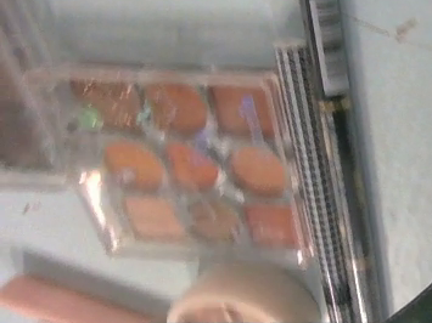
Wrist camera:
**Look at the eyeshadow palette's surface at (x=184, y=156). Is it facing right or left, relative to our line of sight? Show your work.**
Normal (right, down, forward): (-0.50, 0.48, -0.72)
Result: left

